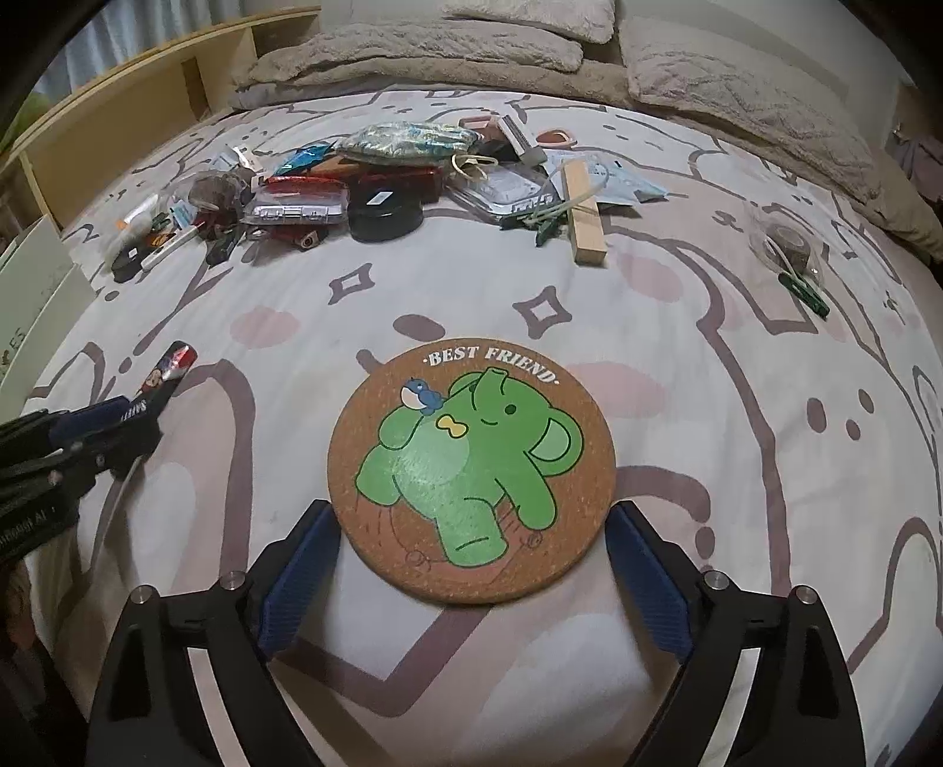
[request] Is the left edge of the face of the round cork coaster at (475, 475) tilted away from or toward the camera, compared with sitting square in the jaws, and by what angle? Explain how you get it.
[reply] Normal (right, down, forward): (0.01, -0.59, -0.80)
Line between the fingertips: (1.00, 0.00, -0.01)
Result: Toward by 1 deg.
